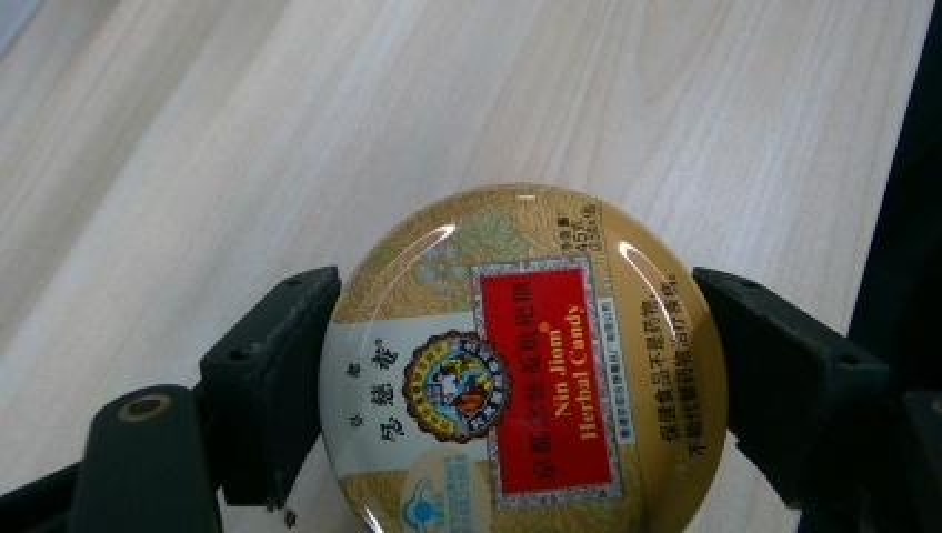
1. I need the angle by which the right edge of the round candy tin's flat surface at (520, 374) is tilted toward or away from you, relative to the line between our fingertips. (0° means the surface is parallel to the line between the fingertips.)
away from me by 1 degree
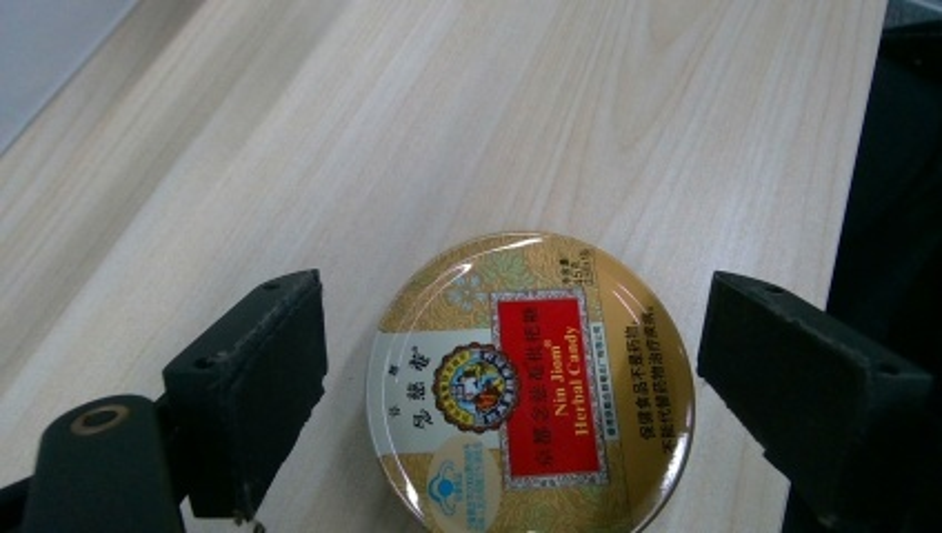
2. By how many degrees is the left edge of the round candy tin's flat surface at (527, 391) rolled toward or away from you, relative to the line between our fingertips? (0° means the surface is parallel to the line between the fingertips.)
toward me by 2 degrees
